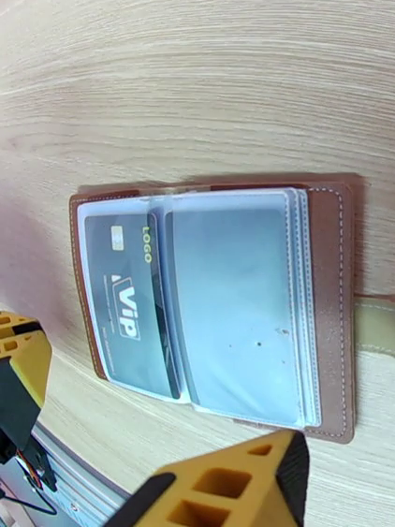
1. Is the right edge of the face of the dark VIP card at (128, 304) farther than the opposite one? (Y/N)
N
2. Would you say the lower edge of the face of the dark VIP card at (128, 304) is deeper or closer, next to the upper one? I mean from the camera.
Deeper
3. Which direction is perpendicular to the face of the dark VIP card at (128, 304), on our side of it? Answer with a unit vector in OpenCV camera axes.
[-0.56, 0.19, -0.80]
